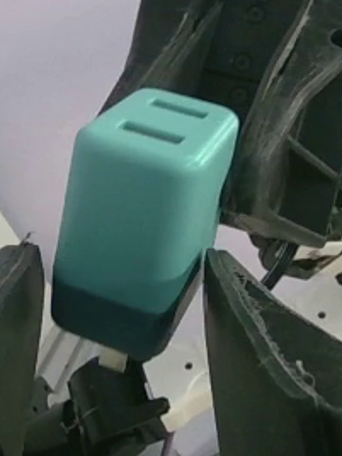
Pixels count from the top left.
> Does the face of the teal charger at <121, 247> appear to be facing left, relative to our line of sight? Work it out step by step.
Normal (right, down, forward): x=-0.23, y=0.43, z=-0.87
Result: Yes
